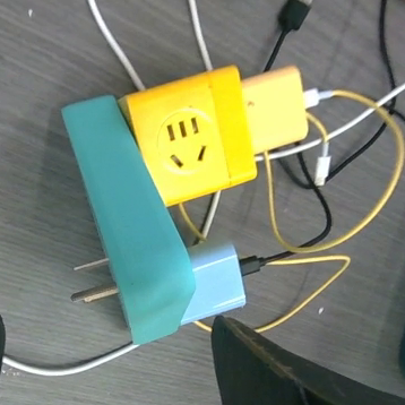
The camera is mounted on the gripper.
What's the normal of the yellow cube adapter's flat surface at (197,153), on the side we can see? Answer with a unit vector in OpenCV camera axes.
x=0.33, y=0.13, z=-0.94
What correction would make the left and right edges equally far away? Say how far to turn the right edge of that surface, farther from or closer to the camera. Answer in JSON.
{"turn": "closer", "degrees": 18}
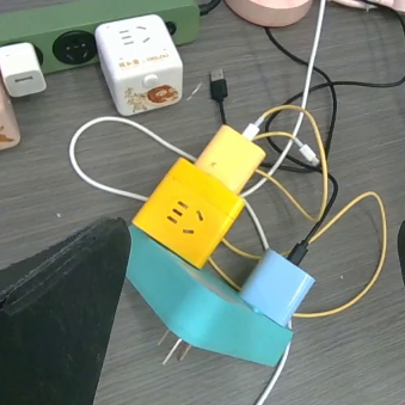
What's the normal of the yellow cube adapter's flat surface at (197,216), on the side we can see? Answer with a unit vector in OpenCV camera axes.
x=-0.01, y=-0.10, z=-0.99
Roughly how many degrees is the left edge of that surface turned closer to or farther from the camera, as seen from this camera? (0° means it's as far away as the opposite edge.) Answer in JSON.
{"direction": "farther", "degrees": 1}
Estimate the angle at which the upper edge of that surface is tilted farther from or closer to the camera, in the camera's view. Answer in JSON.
{"direction": "farther", "degrees": 4}
